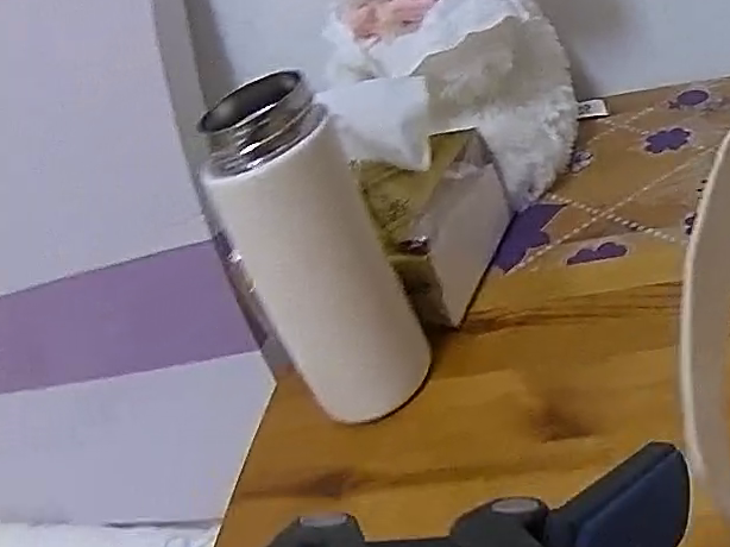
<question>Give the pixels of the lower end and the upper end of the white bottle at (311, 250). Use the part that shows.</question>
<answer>(393, 409) and (243, 85)</answer>
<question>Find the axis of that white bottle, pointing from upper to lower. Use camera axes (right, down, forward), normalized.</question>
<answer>x=0.39, y=0.79, z=0.47</answer>
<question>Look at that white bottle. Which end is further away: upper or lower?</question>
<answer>the lower end</answer>
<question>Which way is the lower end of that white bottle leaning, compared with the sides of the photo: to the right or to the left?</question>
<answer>to the right</answer>
